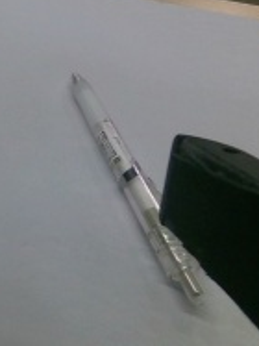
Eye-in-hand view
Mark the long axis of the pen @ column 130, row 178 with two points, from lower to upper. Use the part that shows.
column 199, row 302 and column 73, row 74
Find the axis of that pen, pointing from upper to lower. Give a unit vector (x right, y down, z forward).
x=0.35, y=0.71, z=-0.60
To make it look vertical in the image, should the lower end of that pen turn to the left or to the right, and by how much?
Turn it 29 degrees left
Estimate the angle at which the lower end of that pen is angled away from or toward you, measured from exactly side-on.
40 degrees toward
